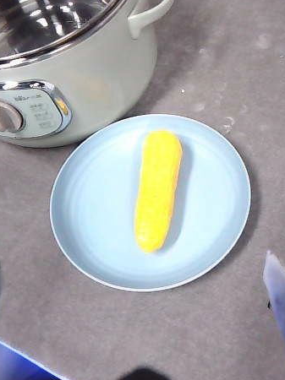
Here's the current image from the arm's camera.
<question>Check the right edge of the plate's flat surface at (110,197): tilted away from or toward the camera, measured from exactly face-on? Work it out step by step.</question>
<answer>Normal (right, down, forward): [-0.16, -0.50, -0.85]
Result: Toward the camera.</answer>
